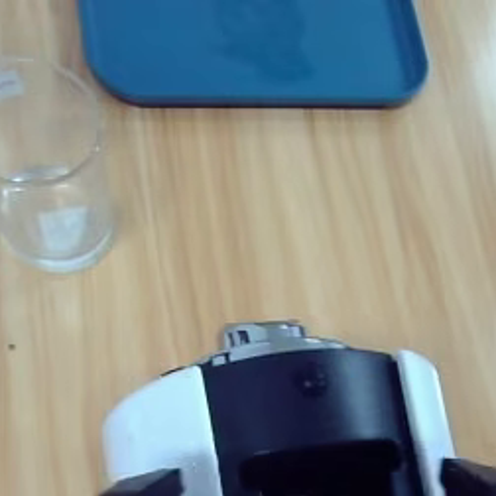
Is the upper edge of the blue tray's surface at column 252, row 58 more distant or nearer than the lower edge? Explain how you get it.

Normal (right, down, forward): [0.11, -0.53, -0.84]
Result: More distant.

